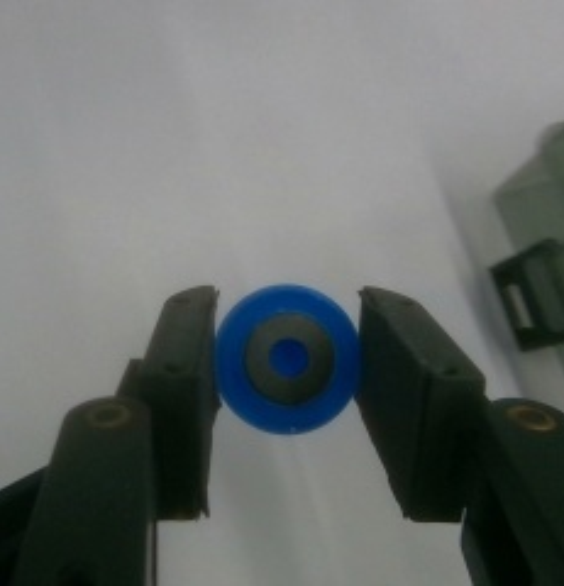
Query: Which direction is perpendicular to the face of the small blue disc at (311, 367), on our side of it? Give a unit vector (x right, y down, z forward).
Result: [0.04, -0.02, -1.00]
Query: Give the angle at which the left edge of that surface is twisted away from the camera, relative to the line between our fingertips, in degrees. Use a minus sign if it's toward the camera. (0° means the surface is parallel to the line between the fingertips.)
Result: 3
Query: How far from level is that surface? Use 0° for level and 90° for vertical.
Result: 14 degrees
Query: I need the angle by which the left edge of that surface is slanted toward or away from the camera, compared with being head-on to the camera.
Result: 6 degrees toward the camera
